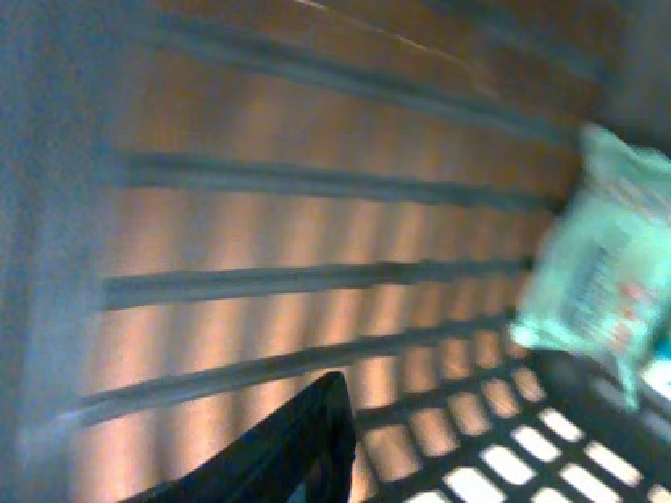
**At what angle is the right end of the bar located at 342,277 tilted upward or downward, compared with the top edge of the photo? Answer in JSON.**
{"direction": "up", "degrees": 4}

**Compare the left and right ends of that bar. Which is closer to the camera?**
Left.

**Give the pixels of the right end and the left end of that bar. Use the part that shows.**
531,264 and 103,292

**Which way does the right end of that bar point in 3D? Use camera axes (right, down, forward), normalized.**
x=0.86, y=-0.01, z=0.52

